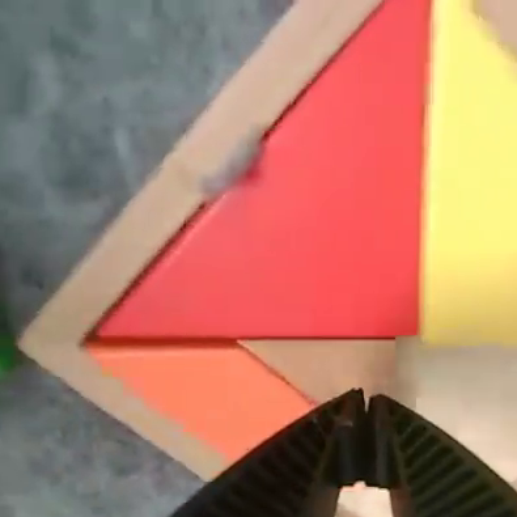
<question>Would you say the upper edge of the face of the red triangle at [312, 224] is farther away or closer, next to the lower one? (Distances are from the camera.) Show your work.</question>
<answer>Normal (right, down, forward): [-0.19, 0.32, -0.93]
Result: Closer.</answer>
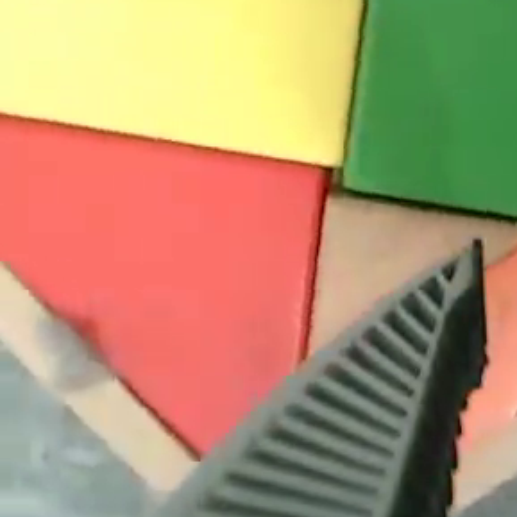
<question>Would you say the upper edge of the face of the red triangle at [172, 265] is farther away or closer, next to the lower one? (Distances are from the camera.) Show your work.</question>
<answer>Normal (right, down, forward): [-0.34, 0.38, -0.86]
Result: Closer.</answer>
